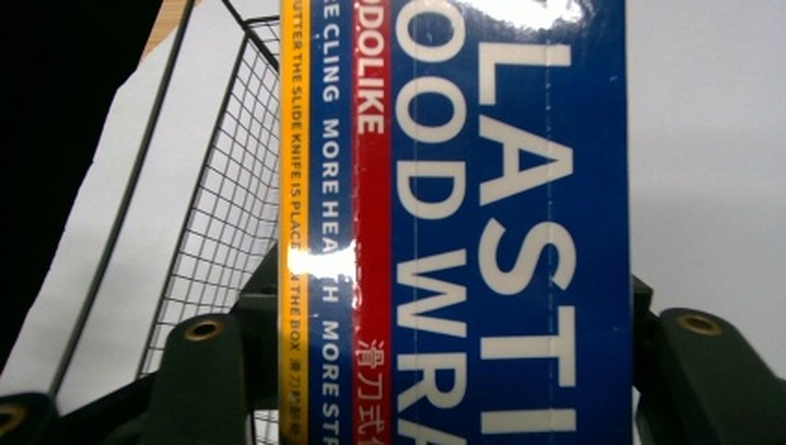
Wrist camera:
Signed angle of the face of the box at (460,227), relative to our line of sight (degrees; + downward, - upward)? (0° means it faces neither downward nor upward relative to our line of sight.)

2

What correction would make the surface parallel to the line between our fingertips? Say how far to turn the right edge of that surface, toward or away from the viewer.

0 degrees

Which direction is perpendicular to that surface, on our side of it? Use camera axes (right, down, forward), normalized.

[0.01, 0.03, -1.00]

